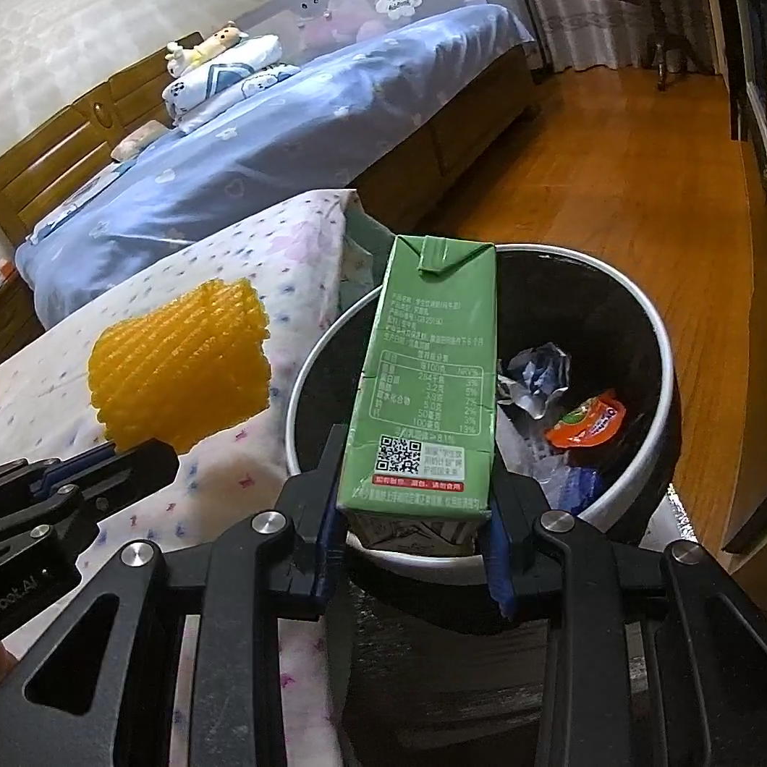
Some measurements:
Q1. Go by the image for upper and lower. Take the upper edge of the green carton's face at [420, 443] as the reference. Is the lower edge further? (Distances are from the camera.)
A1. No

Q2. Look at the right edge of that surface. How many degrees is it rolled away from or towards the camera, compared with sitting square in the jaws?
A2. 5 degrees away

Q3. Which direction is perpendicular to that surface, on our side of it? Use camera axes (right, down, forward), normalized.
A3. [0.05, -0.57, -0.82]

